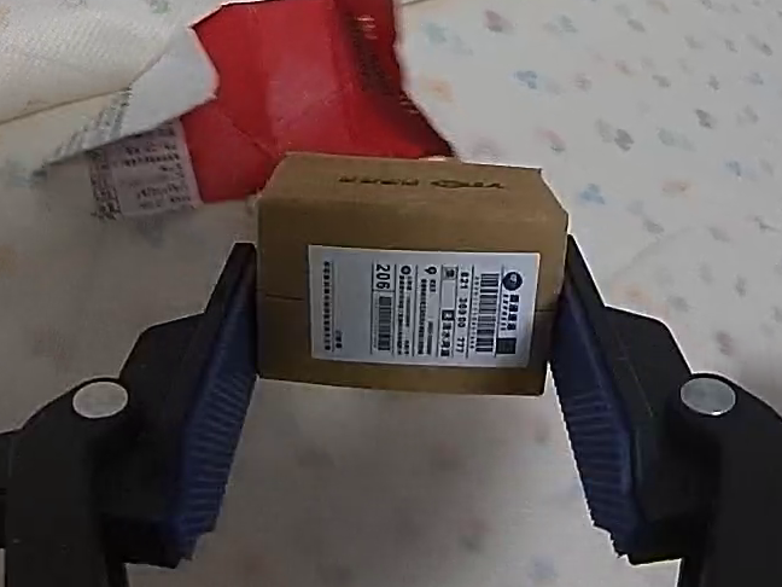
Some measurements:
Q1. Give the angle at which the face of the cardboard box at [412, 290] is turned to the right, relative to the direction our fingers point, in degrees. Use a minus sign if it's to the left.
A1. -1

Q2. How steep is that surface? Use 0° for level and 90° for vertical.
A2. 49 deg

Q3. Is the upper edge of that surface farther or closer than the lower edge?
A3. Closer

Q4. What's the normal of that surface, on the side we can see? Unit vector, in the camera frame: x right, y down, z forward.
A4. x=-0.01, y=0.41, z=-0.91

